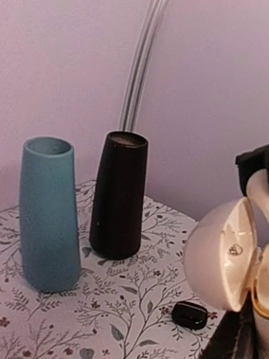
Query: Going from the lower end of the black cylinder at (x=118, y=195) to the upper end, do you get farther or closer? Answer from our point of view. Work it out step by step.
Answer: Ends: upper (x=126, y=131); lower (x=113, y=259)
Axis, lower to upper (right, down, forward): (0.14, -0.91, -0.39)
Result: closer
